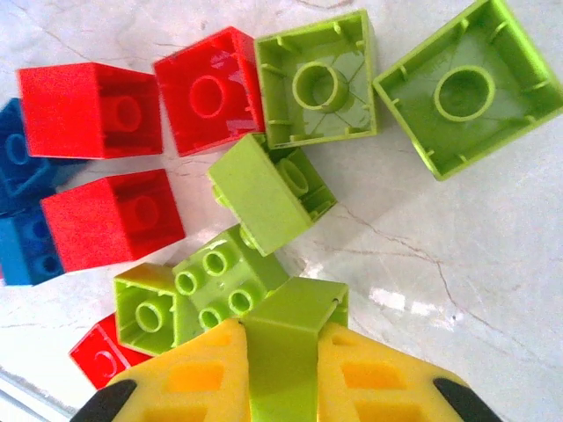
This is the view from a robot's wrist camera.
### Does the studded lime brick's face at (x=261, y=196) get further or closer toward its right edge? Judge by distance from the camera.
Closer

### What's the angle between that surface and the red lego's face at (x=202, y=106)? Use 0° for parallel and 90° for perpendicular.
5 deg

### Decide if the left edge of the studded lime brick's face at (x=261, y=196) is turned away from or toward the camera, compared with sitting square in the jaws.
Away

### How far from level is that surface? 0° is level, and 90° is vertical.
1 deg

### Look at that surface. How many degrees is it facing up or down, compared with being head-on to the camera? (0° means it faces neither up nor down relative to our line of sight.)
10 deg down

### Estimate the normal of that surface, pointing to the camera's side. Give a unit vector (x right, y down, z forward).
x=-0.35, y=0.20, z=-0.92

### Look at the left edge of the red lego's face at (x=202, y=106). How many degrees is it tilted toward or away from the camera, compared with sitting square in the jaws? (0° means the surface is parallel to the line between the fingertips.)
15 deg away

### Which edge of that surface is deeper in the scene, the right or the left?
Left

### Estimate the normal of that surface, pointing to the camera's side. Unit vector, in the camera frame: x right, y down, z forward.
x=-0.26, y=0.18, z=-0.95

